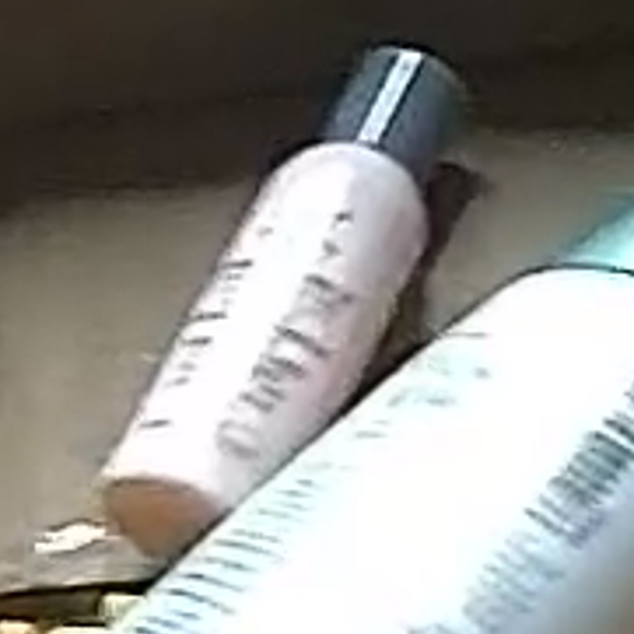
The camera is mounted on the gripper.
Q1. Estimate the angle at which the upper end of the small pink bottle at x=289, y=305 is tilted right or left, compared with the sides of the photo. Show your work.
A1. Ends: upper x=444, y=63; lower x=138, y=550
Result: Right by 32°.

